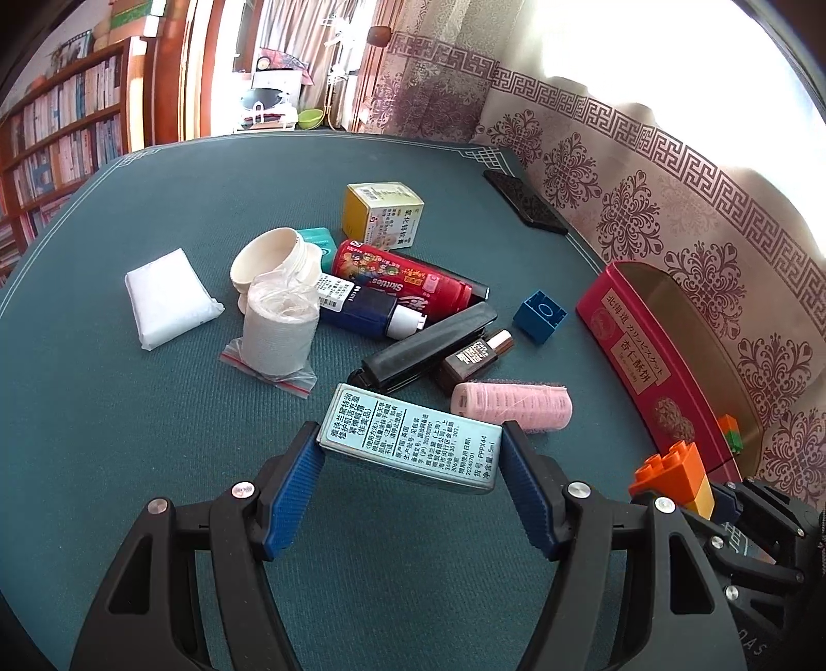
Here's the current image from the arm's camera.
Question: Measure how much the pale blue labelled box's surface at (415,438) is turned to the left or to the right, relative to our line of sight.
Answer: 8° right.

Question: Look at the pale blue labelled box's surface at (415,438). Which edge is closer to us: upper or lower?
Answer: Lower.

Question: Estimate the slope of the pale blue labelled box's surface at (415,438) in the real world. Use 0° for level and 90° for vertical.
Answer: 9°.

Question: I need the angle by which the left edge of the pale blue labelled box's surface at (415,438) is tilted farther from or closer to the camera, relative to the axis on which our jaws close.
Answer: 6° closer.

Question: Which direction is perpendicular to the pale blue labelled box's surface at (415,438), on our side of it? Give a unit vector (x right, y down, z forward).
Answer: [0.12, -0.57, -0.81]

